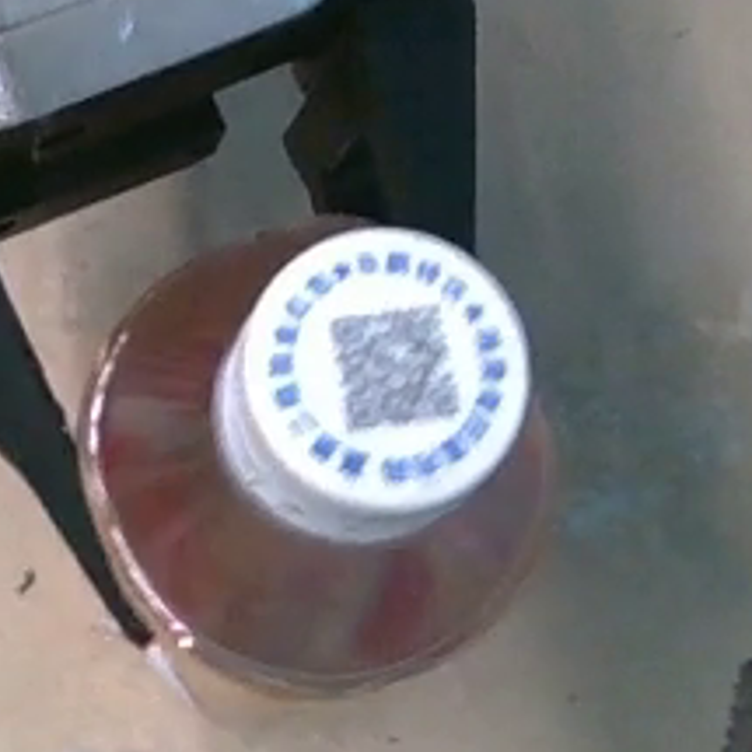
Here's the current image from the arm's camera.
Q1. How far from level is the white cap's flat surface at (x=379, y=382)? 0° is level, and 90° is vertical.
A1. 6 degrees

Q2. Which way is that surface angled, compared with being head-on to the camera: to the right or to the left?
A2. Right

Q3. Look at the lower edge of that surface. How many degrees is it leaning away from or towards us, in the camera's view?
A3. Towards by 10 degrees

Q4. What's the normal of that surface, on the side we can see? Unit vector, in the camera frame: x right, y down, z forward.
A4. x=0.15, y=-0.17, z=-0.97

